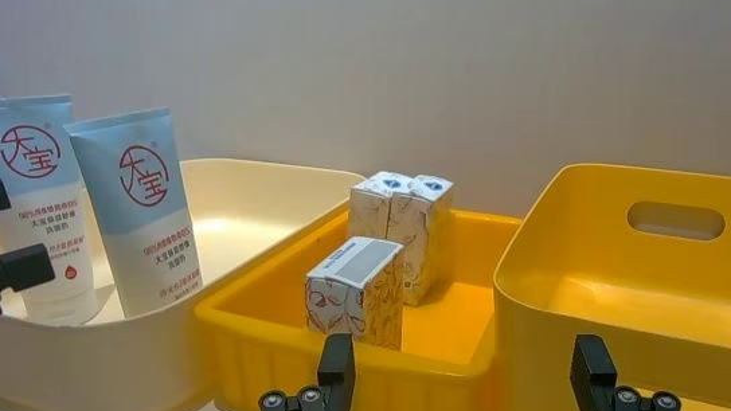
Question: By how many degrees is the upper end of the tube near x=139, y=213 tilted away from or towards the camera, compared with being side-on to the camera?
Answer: 7° towards the camera.

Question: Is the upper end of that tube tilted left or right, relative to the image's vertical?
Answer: Left.

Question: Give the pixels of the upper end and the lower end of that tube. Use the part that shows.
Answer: x=112, y=113 and x=165, y=307

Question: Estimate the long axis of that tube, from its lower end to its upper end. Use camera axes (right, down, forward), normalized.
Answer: x=-0.15, y=-0.97, z=-0.17

